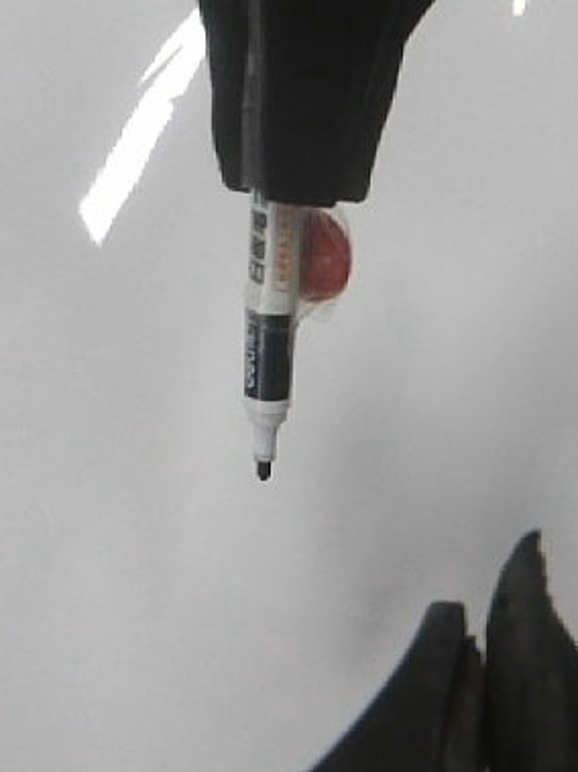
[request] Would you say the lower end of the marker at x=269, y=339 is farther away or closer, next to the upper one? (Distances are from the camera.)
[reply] farther away
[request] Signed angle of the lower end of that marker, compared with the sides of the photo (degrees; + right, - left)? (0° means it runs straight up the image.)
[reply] -3
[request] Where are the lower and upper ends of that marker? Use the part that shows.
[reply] x=262, y=479 and x=276, y=194
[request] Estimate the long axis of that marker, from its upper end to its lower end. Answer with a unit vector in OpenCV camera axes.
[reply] (-0.06, 0.89, 0.46)
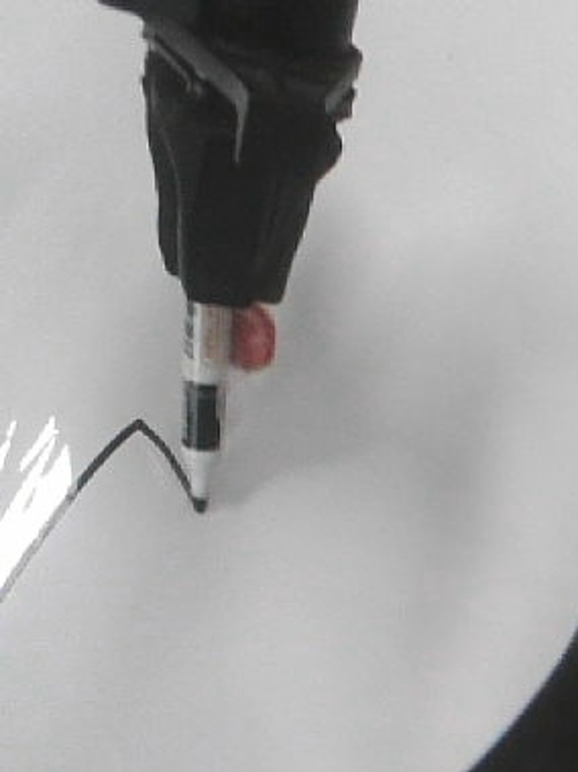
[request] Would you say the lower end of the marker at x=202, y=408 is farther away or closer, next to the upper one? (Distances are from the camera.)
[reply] farther away
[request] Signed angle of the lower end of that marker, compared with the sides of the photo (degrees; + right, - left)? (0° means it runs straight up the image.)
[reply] -3
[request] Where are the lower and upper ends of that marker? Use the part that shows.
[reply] x=196, y=512 and x=208, y=304
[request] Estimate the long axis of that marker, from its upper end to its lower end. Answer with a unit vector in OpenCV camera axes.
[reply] (-0.09, 0.82, 0.57)
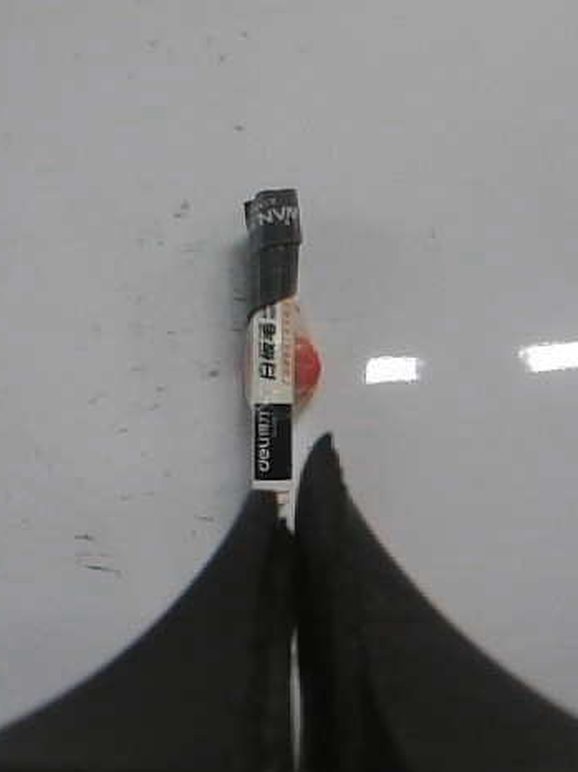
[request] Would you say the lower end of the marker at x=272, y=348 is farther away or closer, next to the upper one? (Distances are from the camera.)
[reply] closer
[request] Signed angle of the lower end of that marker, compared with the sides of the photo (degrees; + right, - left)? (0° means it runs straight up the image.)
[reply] 0
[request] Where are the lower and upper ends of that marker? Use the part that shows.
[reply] x=271, y=506 and x=273, y=189
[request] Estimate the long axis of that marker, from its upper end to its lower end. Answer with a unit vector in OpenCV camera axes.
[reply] (0.00, 0.99, -0.11)
